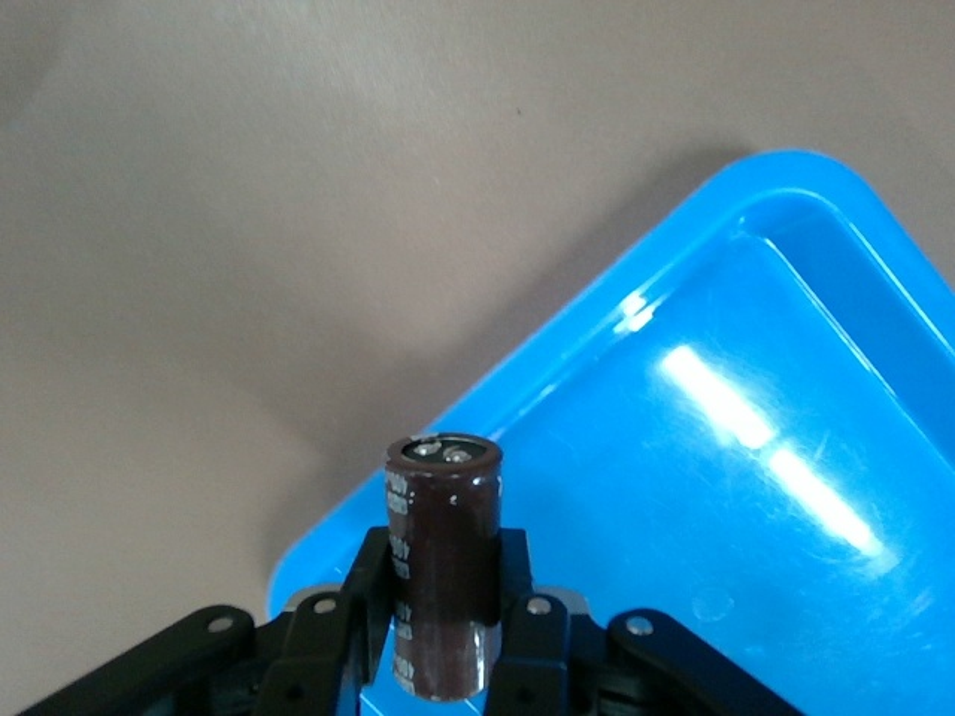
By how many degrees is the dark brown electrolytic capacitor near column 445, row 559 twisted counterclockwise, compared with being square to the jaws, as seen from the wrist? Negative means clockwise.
-3
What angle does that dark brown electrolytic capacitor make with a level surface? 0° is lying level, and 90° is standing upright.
2°.
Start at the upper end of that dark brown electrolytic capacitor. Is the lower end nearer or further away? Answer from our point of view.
Further away.
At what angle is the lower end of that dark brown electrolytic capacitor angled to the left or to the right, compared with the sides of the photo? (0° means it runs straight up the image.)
1° to the left.
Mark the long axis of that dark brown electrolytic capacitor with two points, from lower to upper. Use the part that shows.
column 442, row 700 and column 447, row 434
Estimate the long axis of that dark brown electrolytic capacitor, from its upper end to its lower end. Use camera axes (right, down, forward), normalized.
[-0.03, 0.99, 0.17]
